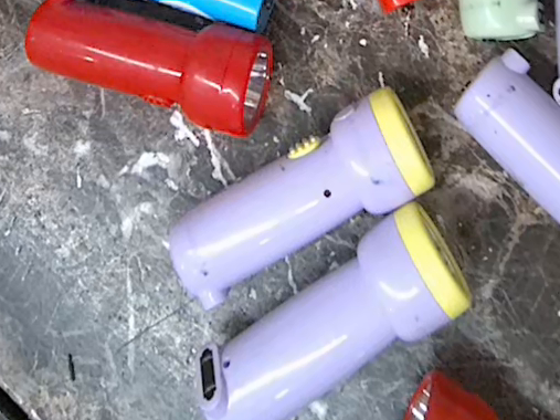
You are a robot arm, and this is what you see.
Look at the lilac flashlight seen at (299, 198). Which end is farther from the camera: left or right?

the left end

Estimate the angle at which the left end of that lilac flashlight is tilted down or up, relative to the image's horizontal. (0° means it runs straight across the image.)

31° down

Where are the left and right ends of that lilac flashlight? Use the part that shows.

(176, 271) and (415, 128)

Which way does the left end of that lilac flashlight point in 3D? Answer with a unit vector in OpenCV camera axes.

x=-0.85, y=0.44, z=0.28

